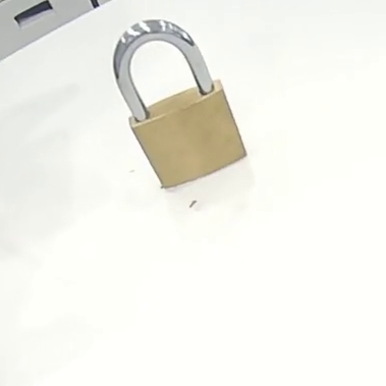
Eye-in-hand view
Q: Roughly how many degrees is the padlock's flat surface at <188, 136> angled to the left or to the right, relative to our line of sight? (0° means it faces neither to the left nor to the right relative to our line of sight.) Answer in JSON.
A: {"direction": "right", "degrees": 4}
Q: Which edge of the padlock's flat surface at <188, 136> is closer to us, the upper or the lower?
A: the upper edge
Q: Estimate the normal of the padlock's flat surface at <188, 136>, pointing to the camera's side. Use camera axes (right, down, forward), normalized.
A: (0.07, 0.49, -0.87)
